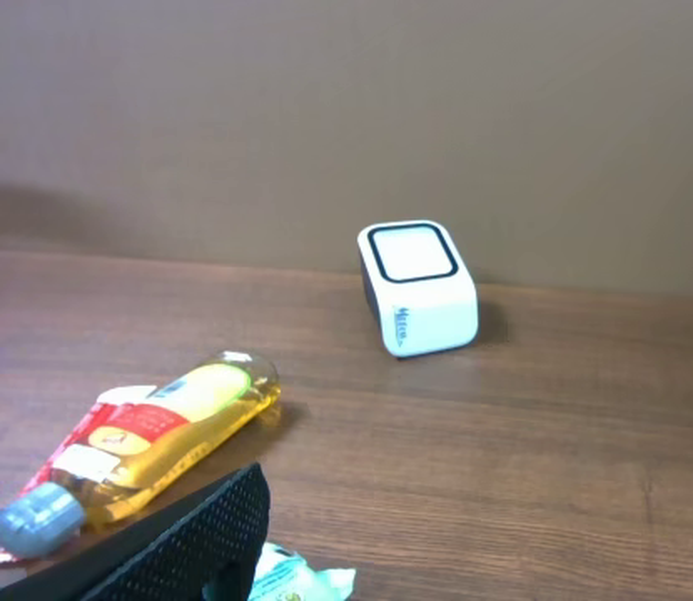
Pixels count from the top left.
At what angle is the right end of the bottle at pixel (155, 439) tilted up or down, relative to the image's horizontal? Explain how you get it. Ends: right (265, 357); left (5, 547)
Result: Up by 36 degrees.
